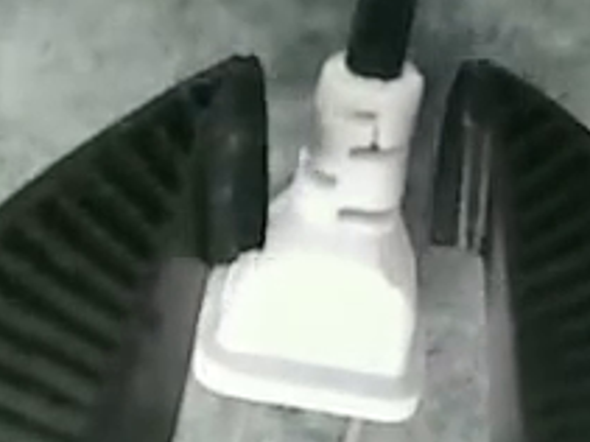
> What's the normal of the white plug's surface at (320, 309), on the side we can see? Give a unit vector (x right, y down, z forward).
x=-0.11, y=0.56, z=-0.82
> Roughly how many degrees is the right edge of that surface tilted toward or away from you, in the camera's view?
toward me by 7°
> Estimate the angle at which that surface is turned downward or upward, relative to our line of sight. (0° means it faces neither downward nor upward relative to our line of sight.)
downward by 38°
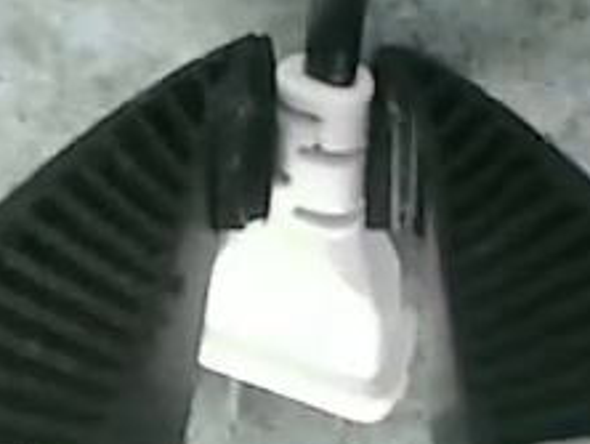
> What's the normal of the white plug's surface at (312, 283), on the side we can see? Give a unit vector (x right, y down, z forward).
x=-0.27, y=0.58, z=-0.77
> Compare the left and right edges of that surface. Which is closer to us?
the right edge
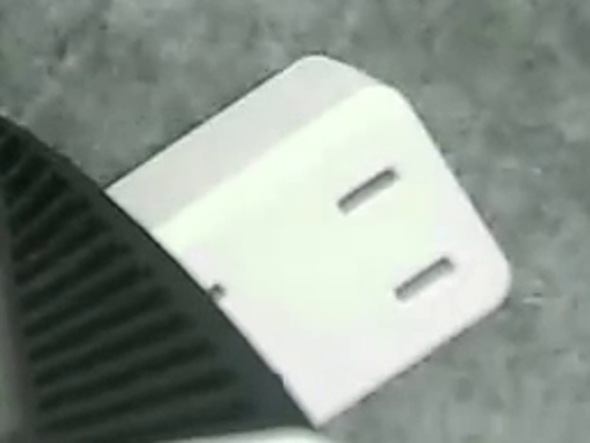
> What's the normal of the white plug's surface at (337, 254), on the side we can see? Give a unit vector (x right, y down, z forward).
x=0.28, y=0.36, z=-0.89
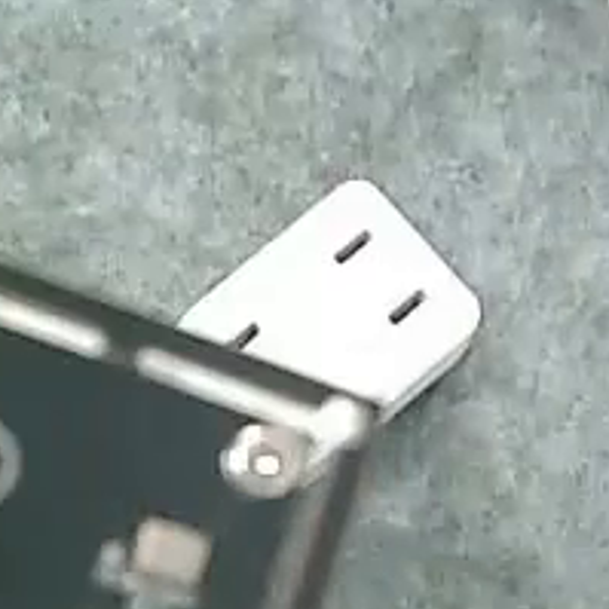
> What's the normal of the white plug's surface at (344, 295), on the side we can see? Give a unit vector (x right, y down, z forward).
x=0.10, y=-0.35, z=-0.93
